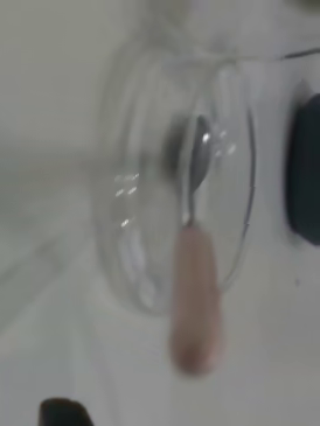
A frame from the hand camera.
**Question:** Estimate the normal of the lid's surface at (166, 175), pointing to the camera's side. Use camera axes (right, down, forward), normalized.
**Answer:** x=0.93, y=0.03, z=-0.37

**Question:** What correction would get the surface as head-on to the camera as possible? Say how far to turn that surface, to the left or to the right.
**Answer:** Turn it 69 deg left.

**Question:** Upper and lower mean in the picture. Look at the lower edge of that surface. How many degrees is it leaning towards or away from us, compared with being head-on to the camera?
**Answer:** 1 deg away.

